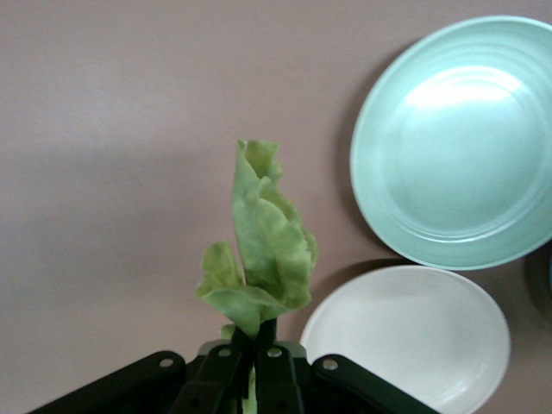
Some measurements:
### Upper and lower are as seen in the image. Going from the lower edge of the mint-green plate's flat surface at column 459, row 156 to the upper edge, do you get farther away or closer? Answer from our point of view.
Closer

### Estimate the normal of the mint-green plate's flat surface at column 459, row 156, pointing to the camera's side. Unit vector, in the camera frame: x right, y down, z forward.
(-0.03, 0.27, -0.96)

